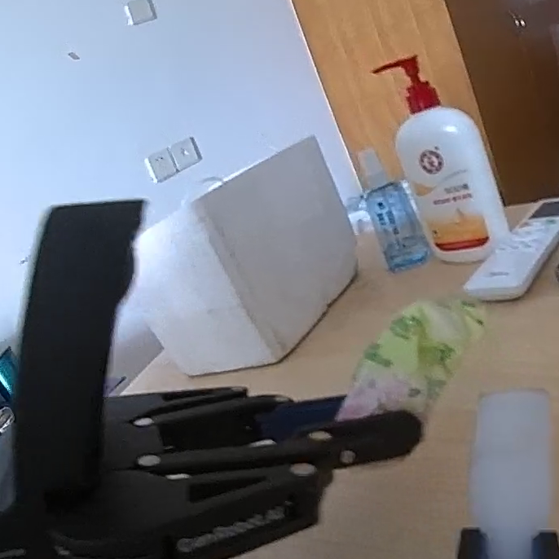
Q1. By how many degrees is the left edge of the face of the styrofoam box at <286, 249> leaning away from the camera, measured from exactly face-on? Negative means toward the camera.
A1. -46

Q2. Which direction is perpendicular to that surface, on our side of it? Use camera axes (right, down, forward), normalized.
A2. x=0.69, y=-0.17, z=-0.70

